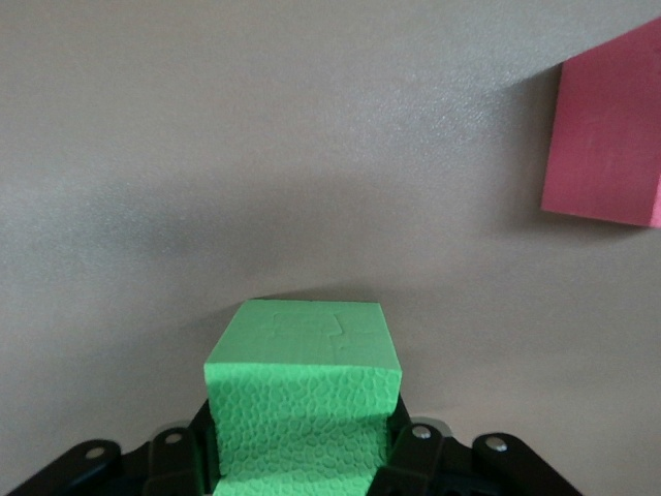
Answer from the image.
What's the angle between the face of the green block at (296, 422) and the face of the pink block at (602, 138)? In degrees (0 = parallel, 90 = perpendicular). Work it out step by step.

Normal (right, down, forward): x=0.02, y=0.20, z=-0.98
Other normal: x=-1.00, y=-0.04, z=-0.08
Result: 87°

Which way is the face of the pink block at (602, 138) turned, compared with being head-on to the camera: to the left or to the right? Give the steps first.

Normal (right, down, forward): x=-1.00, y=-0.04, z=-0.08
Result: to the left

